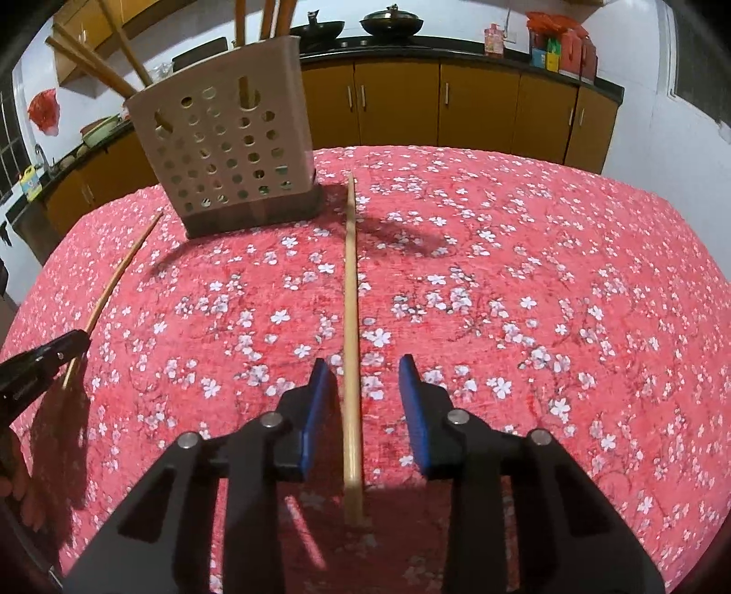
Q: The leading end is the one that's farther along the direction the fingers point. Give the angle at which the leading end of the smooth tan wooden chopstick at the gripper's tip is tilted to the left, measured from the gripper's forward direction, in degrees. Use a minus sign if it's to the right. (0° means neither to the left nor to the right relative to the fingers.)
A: 2
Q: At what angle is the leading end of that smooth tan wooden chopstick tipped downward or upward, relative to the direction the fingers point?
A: up by 36 degrees
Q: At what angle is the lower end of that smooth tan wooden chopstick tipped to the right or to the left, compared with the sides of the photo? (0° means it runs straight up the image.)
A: right by 1 degree
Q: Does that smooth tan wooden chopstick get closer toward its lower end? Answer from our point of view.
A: yes
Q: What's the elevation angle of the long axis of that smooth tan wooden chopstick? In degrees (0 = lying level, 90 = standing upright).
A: 0 degrees
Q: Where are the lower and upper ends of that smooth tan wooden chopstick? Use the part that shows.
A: (355, 526) and (351, 172)
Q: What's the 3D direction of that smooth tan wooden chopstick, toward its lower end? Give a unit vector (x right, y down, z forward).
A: [0.04, 0.77, -0.64]
